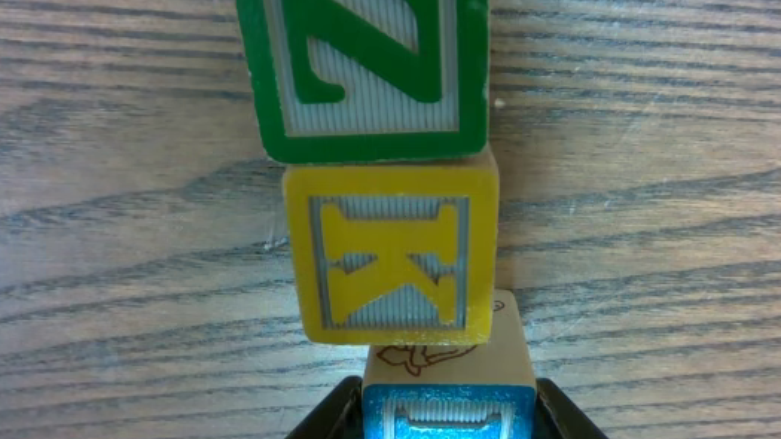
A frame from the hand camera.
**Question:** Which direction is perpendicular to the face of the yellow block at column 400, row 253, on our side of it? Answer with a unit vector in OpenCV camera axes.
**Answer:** (-0.08, 0.39, -0.92)

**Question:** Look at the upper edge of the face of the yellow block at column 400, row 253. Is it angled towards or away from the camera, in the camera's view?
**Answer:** Towards

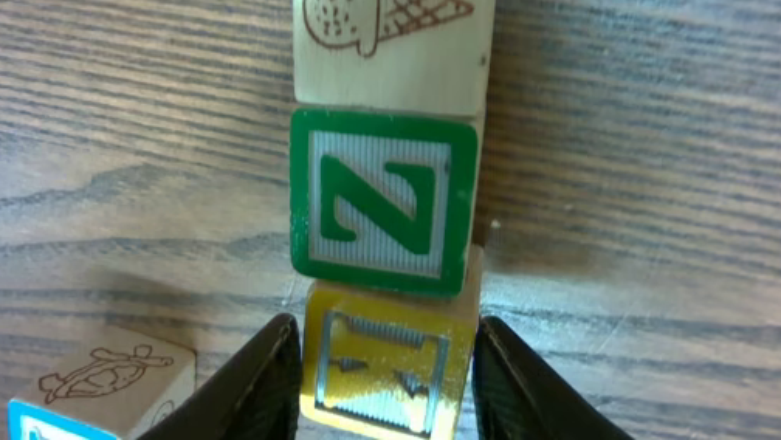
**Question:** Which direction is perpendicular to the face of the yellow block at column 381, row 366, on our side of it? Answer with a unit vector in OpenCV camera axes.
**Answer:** (-0.20, 0.37, -0.91)

